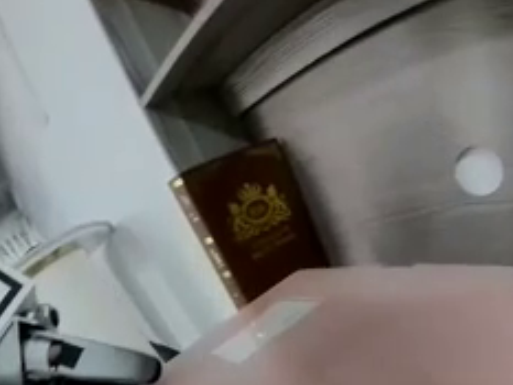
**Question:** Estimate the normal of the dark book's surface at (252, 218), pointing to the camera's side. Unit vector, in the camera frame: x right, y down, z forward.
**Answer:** [0.49, -0.22, -0.85]

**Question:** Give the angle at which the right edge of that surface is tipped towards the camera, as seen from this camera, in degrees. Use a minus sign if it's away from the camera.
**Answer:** -29

